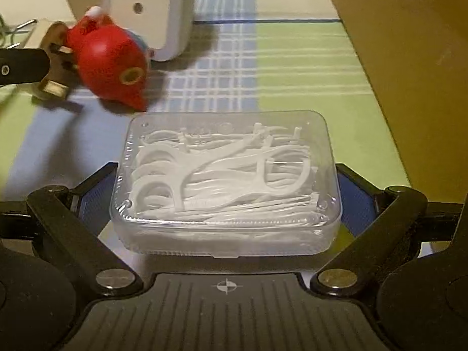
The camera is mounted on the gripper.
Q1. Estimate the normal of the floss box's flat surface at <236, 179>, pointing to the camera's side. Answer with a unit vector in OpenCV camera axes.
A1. (0.00, -0.52, -0.85)

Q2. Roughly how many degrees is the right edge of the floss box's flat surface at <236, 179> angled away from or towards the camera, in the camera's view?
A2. 0°.

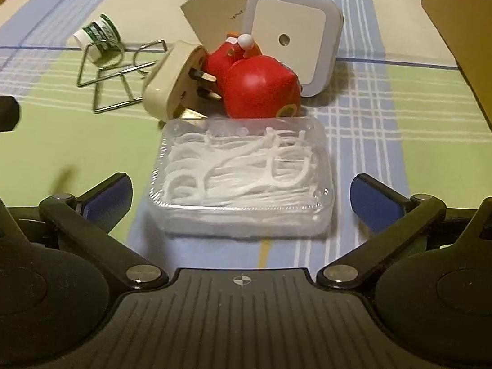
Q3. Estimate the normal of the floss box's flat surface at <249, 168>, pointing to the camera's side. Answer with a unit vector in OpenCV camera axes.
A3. (-0.07, -0.42, -0.91)

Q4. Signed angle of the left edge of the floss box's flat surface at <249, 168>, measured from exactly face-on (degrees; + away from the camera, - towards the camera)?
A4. 4

